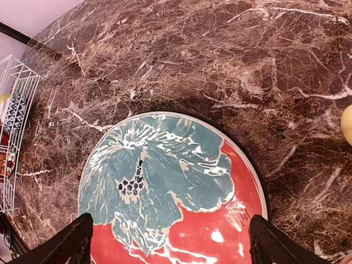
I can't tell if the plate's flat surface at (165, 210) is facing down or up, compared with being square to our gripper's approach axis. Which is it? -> Up
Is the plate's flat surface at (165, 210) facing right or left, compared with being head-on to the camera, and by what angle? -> 28 deg left
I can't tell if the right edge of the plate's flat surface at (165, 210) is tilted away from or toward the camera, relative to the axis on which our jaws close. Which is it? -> Toward
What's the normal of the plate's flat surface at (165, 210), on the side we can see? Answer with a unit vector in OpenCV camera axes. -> (-0.41, -0.17, -0.89)
